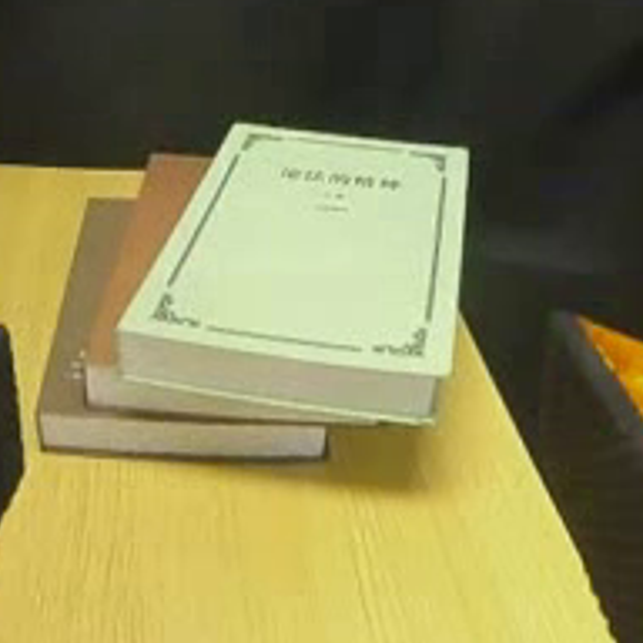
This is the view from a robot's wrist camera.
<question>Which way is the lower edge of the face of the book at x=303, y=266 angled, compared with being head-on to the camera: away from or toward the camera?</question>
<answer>Toward.</answer>
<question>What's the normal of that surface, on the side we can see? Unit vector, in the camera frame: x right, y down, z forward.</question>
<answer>(-0.04, -0.70, -0.72)</answer>
